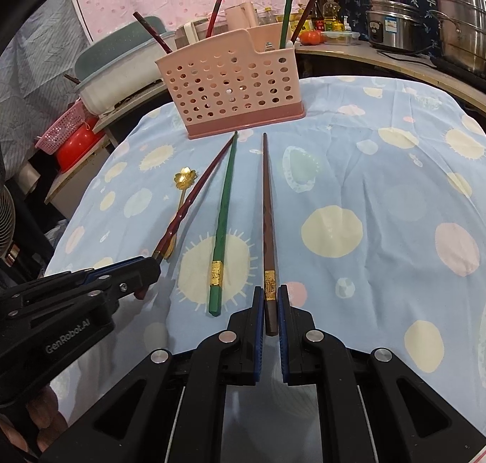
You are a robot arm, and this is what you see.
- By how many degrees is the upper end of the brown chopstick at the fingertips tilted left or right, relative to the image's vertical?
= Left by 2°
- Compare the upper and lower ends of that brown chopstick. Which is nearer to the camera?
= The lower end
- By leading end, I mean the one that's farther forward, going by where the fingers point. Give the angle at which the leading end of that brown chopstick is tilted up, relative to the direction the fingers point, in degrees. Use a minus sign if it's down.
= 34
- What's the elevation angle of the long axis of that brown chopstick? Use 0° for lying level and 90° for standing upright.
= 7°
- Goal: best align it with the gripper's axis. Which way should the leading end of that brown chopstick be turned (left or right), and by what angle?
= Turn it right by 3°
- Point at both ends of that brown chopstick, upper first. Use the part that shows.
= <265, 133> and <272, 336>
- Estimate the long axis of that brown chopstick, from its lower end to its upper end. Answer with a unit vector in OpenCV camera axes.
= x=0.05, y=-0.73, z=0.68
